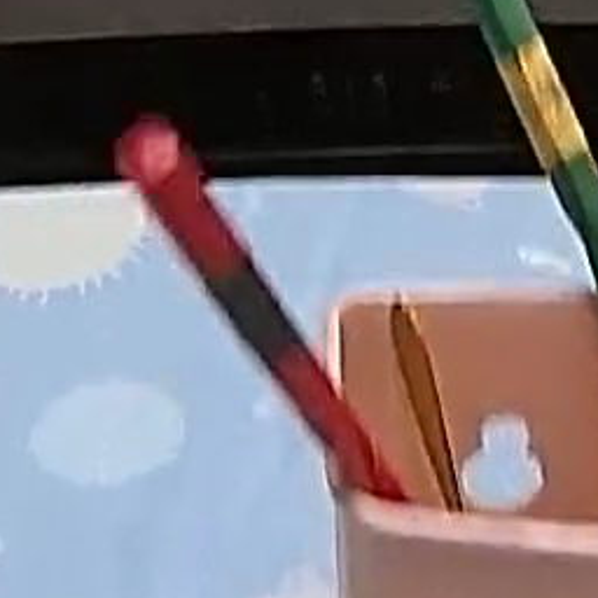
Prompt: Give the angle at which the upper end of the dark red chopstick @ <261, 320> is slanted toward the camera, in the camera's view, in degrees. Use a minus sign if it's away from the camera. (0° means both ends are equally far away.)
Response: 49

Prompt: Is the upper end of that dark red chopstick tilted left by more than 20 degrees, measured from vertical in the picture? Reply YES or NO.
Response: YES

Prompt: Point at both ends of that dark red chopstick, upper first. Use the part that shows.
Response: <130, 126> and <394, 511>

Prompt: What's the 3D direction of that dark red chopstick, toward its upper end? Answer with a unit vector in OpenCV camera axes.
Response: [-0.37, -0.57, -0.73]

